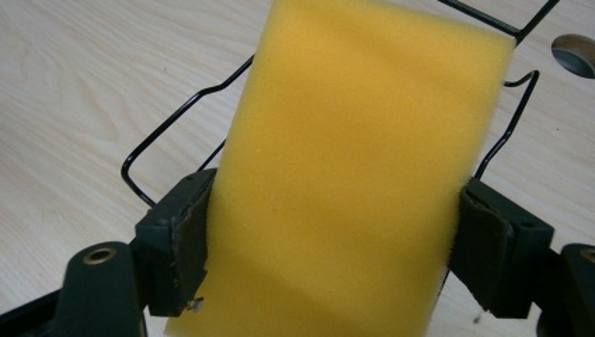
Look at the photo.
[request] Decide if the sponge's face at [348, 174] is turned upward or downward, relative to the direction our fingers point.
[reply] up
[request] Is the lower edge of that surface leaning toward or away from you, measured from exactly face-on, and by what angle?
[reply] 4° away
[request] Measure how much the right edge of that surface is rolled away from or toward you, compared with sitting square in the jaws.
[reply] 3° toward
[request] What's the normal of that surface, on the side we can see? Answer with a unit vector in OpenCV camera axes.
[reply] x=-0.05, y=0.05, z=-1.00
